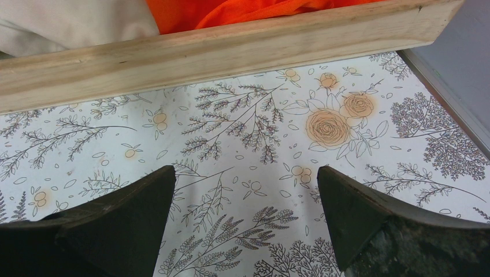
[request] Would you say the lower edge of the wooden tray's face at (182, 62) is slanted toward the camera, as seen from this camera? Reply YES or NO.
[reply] NO
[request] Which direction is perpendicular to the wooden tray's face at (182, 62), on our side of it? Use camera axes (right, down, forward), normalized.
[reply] [0.17, 0.85, -0.50]
